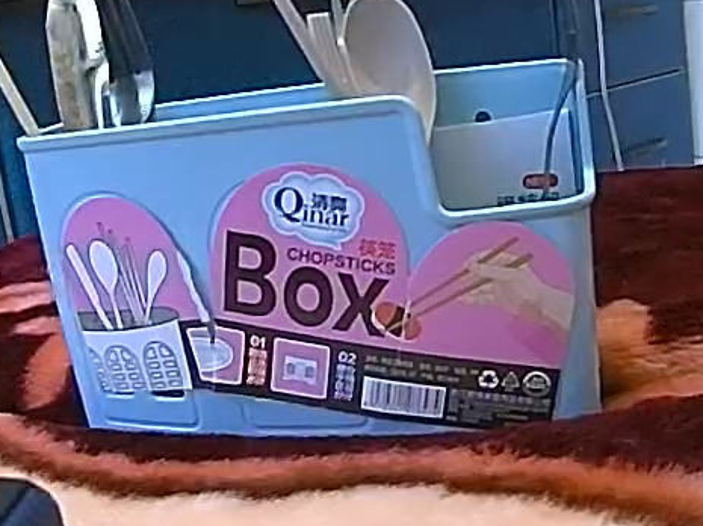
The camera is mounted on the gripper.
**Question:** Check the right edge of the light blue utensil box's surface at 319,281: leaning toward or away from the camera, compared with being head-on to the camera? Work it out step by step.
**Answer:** Normal (right, down, forward): x=-0.21, y=0.31, z=-0.93
Result: toward

